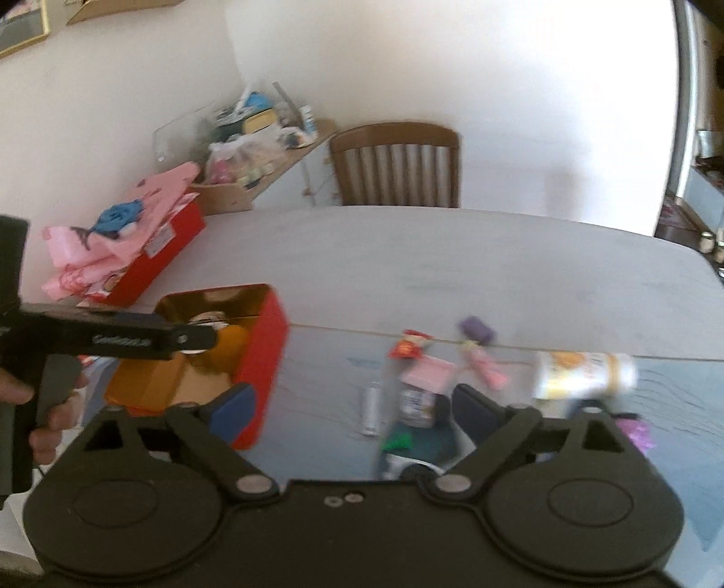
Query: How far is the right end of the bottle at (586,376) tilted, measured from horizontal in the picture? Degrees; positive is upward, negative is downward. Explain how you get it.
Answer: Ends: right (637,375); left (534,375)
Result: 0
